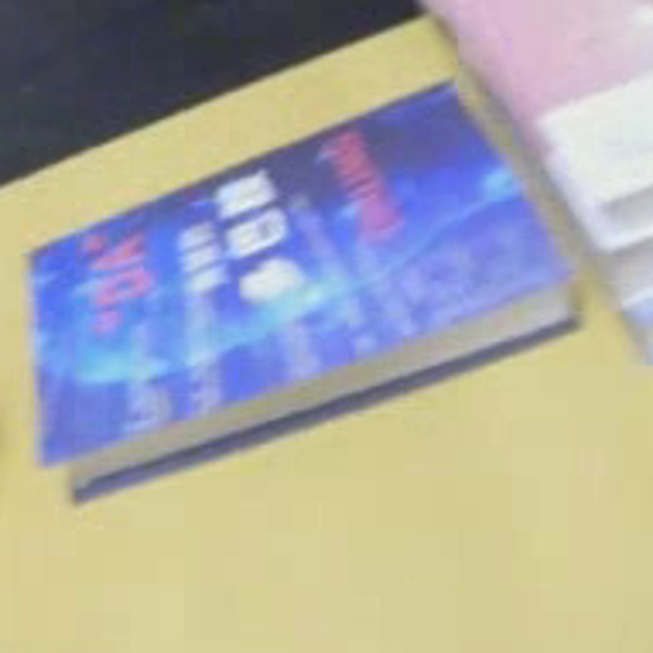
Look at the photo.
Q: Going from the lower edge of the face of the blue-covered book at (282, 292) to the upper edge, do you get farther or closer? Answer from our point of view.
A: farther
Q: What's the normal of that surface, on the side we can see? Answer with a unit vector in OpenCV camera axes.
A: [-0.30, -0.61, -0.73]
